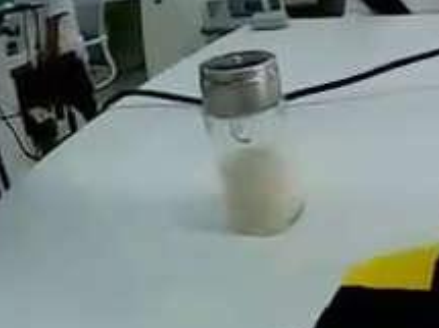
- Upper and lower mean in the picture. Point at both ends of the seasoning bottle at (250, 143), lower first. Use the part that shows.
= (272, 233) and (237, 52)
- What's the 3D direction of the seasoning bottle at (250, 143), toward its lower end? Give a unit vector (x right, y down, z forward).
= [0.20, 0.90, 0.39]
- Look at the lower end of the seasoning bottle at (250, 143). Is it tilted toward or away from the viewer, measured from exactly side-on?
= Away
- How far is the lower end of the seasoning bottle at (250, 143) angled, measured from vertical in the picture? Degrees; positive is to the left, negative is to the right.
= -11
